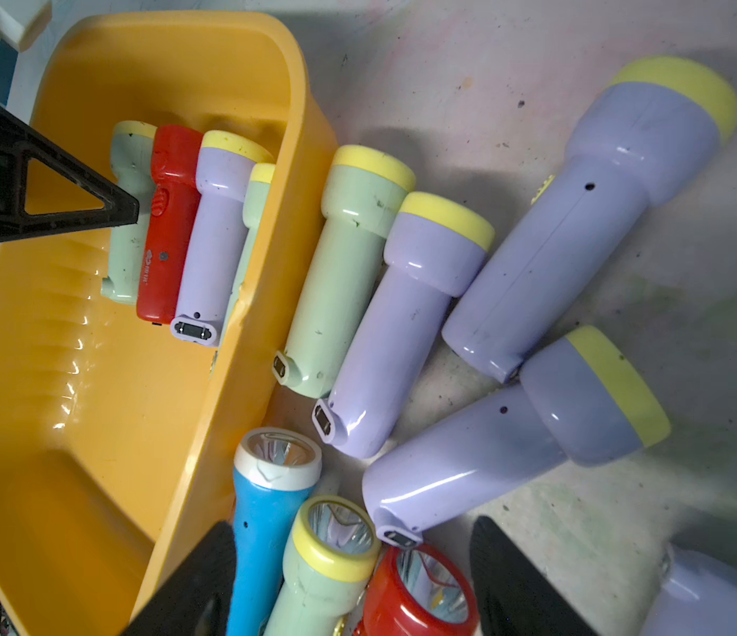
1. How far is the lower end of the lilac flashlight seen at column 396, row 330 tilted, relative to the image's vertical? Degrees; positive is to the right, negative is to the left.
-25
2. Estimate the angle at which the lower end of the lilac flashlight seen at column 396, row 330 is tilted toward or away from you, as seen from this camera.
9 degrees away
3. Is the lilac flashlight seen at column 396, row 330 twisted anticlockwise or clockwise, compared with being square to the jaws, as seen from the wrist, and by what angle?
25 degrees clockwise
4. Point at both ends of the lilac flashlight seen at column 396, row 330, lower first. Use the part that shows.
column 340, row 451 and column 455, row 202
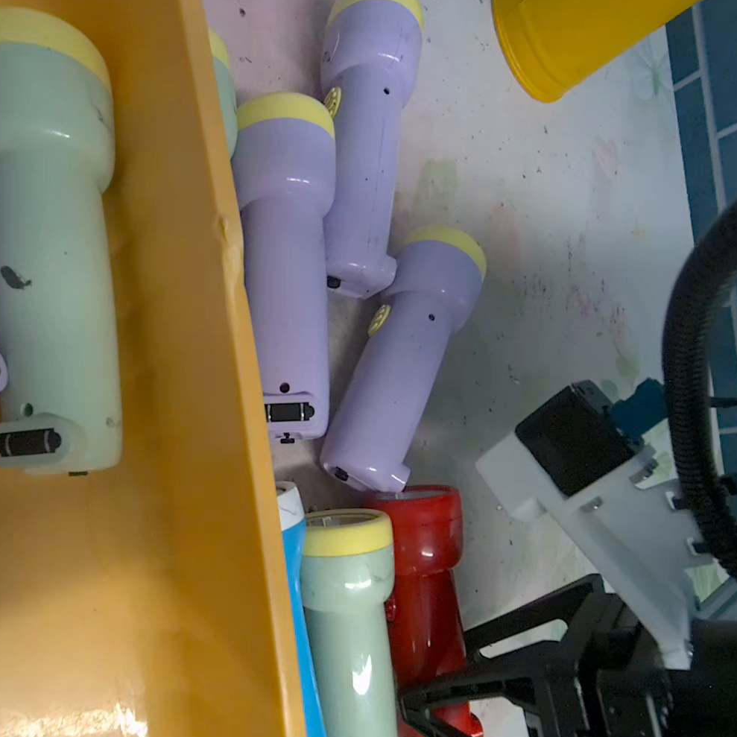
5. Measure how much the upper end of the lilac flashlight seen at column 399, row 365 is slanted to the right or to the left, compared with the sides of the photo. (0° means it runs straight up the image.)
24 degrees right
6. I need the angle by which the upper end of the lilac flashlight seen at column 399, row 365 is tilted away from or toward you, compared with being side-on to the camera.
29 degrees away
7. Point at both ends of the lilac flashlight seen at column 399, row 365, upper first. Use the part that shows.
column 459, row 230 and column 346, row 484
